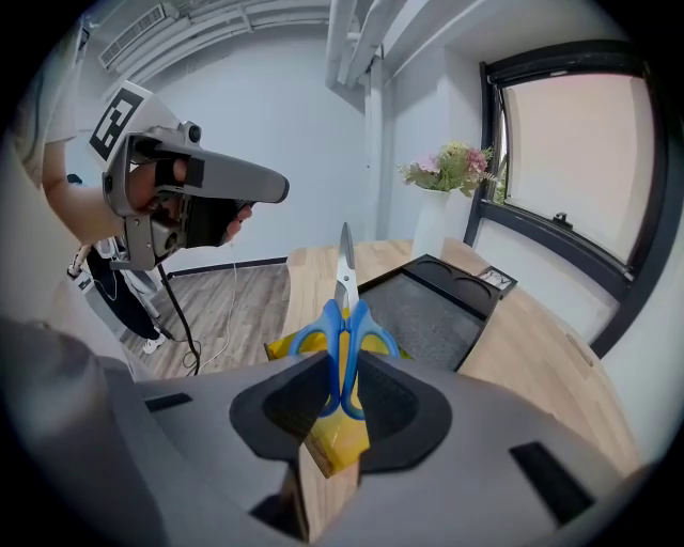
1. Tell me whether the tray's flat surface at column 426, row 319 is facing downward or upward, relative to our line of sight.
upward
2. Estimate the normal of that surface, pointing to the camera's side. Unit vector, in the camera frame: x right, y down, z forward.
x=-0.05, y=-0.83, z=-0.55
